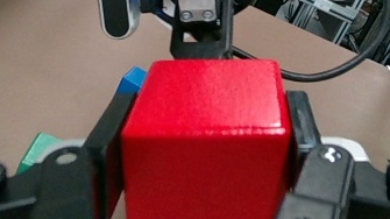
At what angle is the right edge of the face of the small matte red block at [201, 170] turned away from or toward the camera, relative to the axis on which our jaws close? Toward by 1 degree.
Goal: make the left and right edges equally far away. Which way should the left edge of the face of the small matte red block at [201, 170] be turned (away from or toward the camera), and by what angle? Turn it toward the camera by 7 degrees.
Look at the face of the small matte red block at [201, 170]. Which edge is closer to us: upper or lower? Upper.
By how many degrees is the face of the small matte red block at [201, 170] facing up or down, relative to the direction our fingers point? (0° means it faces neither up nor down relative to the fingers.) Down by 7 degrees.
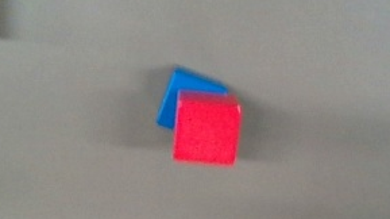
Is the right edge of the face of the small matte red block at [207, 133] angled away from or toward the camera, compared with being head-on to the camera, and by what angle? Away by 7 degrees.
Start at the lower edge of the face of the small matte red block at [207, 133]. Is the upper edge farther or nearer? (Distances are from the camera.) Nearer.
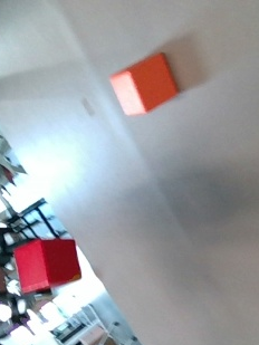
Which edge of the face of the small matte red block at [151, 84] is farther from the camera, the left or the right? Right.
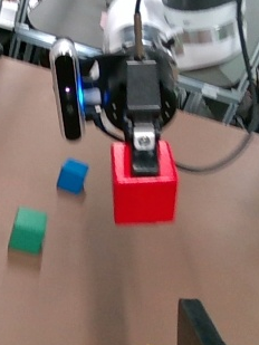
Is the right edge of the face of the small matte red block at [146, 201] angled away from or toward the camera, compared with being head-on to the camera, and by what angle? Away by 8 degrees.
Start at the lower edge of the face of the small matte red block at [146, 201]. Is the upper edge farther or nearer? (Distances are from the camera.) Nearer.
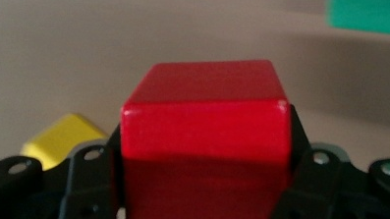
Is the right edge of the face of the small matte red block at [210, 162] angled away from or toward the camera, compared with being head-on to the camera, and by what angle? Toward by 3 degrees.
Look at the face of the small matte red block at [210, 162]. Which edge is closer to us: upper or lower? Upper.
